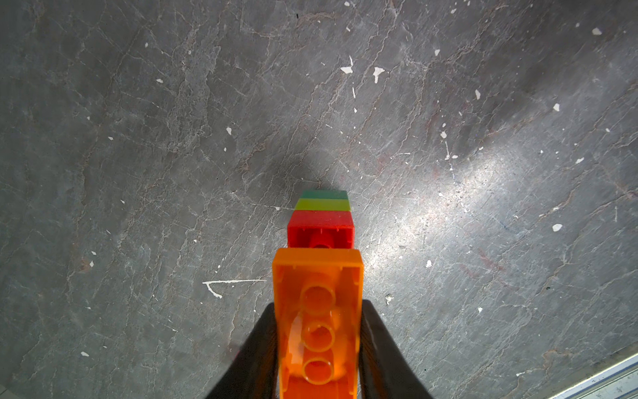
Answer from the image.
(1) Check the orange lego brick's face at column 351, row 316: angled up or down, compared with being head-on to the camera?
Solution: down
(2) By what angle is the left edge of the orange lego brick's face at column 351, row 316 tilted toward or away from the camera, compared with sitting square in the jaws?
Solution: 3 deg away from the camera
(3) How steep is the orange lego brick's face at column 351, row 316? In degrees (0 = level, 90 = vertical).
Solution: 8 deg
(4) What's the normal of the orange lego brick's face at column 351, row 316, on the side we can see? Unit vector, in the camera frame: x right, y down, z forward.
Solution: x=-0.05, y=0.16, z=-0.99
